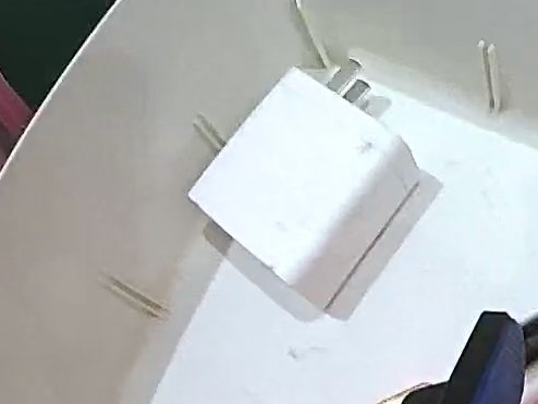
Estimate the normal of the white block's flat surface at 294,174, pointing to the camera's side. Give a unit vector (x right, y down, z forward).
(-0.39, -0.38, -0.84)
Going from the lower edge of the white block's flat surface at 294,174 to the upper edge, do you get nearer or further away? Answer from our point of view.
further away
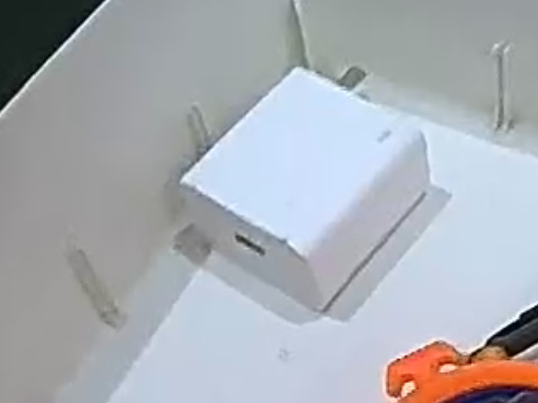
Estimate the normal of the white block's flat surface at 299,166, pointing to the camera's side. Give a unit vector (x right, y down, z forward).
(-0.19, -0.60, -0.77)
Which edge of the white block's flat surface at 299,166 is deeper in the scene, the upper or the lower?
upper
